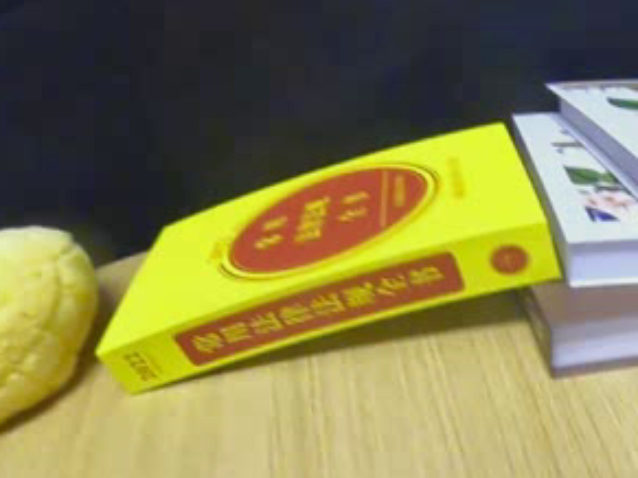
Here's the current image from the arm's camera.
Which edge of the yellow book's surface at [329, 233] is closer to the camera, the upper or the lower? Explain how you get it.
Normal (right, down, forward): (-0.40, -0.81, -0.43)
Result: The lower edge
